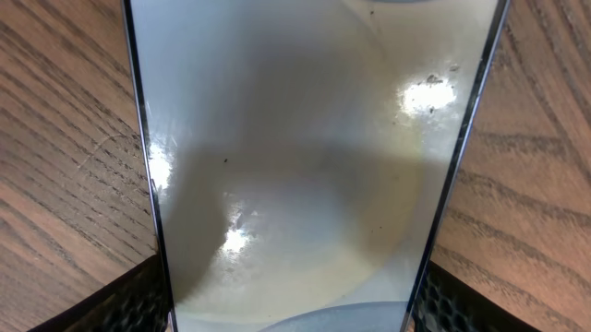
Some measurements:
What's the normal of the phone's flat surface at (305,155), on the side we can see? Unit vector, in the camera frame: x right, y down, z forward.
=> [-0.01, 0.35, -0.94]
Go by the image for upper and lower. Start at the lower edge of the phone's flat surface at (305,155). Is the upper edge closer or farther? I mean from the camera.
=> Closer.
